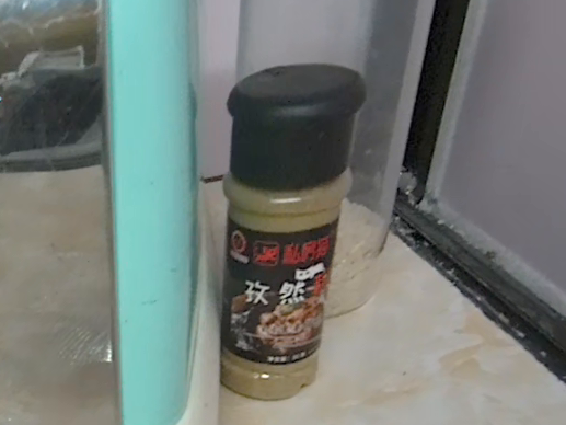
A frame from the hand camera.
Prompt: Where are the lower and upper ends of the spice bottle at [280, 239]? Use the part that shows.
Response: [267, 399] and [294, 64]

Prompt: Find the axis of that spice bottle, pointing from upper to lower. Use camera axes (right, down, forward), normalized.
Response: (-0.03, 0.95, 0.32)

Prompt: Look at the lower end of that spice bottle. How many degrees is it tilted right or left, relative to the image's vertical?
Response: Left by 5°.

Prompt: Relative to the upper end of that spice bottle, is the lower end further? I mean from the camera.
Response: Yes.

